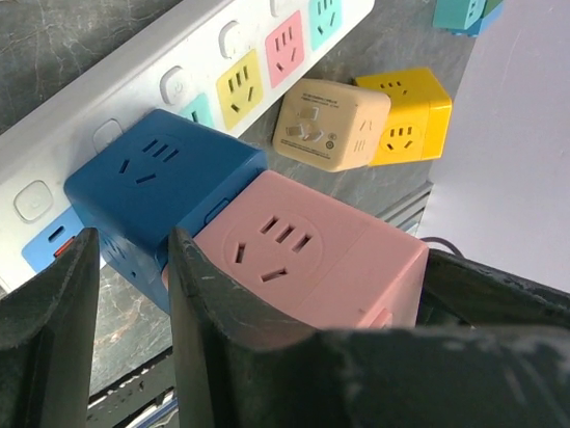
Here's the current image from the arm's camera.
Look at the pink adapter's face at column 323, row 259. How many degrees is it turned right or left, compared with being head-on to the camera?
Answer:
1° left
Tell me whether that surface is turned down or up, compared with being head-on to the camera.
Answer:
up
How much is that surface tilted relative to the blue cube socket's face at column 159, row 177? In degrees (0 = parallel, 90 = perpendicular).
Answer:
1°
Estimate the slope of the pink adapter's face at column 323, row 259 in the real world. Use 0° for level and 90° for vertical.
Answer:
88°
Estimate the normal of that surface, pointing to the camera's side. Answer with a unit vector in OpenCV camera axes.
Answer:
(-0.08, -0.59, -0.80)
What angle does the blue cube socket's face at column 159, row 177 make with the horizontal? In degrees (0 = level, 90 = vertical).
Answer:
88°
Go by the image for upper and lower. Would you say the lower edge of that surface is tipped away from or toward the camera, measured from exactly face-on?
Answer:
toward
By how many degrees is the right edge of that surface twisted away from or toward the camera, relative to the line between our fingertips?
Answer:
18° toward
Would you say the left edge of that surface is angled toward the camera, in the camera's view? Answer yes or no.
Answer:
no
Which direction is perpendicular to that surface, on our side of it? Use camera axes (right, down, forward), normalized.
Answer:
(-0.07, -0.59, -0.80)
